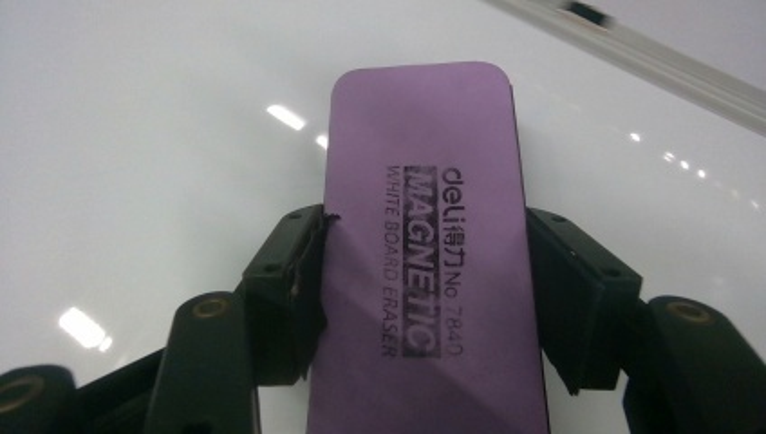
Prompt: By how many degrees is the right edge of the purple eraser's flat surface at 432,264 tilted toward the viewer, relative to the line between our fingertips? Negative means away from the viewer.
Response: 7

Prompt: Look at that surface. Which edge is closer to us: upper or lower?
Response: Lower

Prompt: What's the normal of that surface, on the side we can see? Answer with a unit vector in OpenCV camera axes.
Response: (-0.11, -0.30, -0.95)

